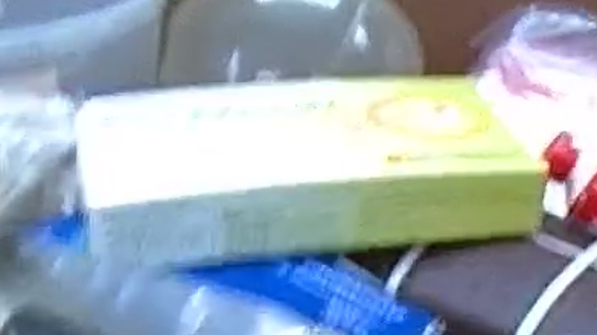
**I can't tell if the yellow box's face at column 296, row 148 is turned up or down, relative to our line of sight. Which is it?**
up

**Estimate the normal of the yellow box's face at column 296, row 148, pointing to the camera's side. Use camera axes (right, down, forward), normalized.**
x=0.05, y=-0.89, z=-0.46

